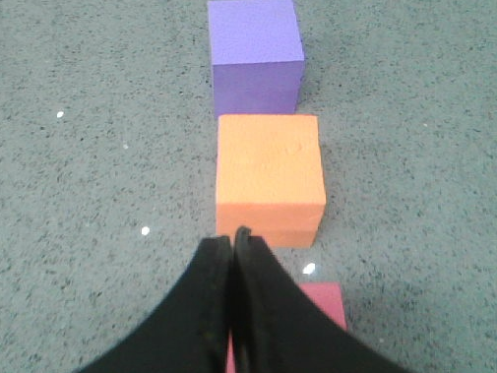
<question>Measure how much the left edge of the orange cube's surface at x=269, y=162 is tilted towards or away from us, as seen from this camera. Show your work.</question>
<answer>Normal (right, down, forward): [0.04, -0.48, -0.88]
Result: 5 deg towards</answer>
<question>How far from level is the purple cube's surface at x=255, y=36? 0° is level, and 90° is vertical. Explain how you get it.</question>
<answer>Normal (right, down, forward): [0.04, -0.49, -0.87]
Up: [0.04, -0.48, -0.87]
Result: 1 deg</answer>
